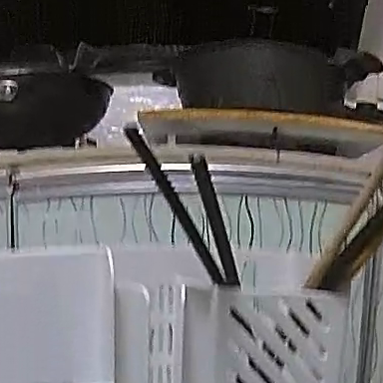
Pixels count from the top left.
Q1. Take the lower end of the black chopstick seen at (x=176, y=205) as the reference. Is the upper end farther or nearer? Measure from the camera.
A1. nearer

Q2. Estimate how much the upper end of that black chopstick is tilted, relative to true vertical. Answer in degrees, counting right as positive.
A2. -30

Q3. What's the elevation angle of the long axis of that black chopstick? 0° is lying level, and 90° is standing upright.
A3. 58°

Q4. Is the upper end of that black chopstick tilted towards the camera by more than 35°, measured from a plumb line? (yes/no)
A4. no

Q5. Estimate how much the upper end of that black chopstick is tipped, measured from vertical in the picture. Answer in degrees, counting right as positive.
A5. -30

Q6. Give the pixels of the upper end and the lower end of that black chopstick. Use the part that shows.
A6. (x=127, y=125) and (x=222, y=287)

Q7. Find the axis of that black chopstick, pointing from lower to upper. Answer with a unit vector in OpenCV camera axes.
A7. (-0.45, -0.88, -0.13)

